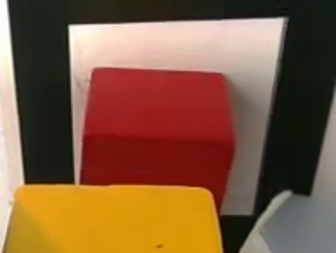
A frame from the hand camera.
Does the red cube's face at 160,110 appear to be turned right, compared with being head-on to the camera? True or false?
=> true
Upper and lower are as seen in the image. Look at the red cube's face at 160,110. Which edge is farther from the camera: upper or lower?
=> upper
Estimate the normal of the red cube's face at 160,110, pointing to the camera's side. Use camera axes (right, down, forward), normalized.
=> x=0.11, y=-0.86, z=-0.49
